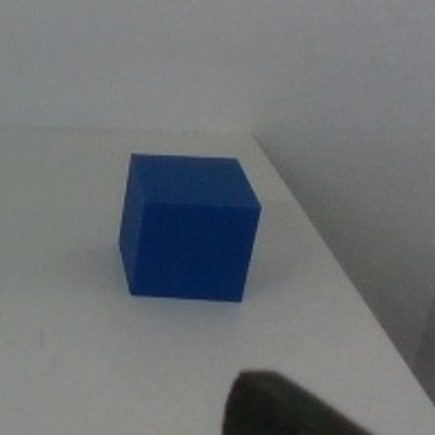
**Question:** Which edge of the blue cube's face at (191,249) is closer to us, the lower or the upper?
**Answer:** Upper.

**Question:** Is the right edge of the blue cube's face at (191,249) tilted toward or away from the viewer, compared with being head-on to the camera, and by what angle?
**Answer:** Away by 9 degrees.

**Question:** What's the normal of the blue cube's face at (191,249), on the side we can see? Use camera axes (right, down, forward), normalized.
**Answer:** (0.15, 0.55, -0.82)

